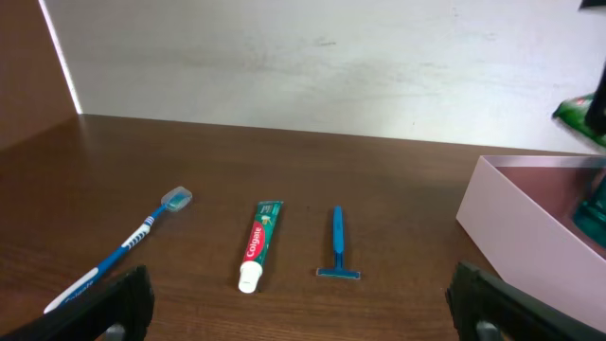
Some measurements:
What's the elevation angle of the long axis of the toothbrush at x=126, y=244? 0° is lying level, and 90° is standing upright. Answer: 0 degrees.
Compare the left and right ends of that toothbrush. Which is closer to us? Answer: Left.
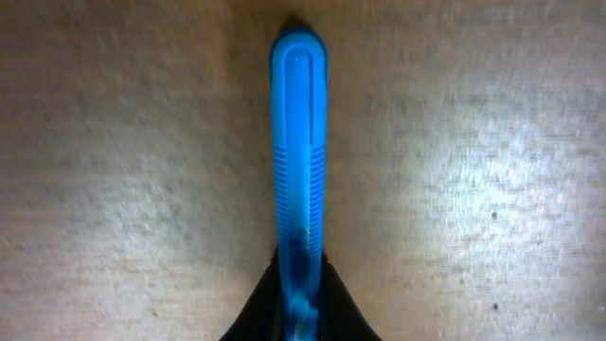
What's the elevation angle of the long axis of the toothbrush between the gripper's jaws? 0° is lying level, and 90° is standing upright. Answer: 10 degrees.
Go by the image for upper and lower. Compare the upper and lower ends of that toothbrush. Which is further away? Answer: Lower.
